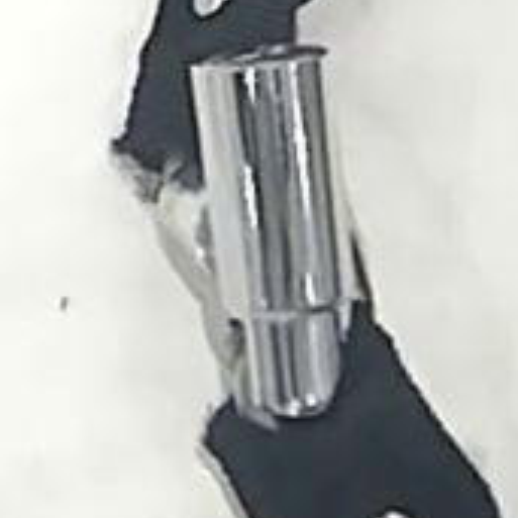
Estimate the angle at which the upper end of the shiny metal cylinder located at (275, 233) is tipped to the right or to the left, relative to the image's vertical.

Left by 7°

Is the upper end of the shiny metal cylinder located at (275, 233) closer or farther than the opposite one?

Closer

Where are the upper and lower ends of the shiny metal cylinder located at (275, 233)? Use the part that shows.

(253, 49) and (297, 419)

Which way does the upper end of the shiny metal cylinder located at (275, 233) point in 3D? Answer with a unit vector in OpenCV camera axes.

[-0.12, -0.98, -0.16]

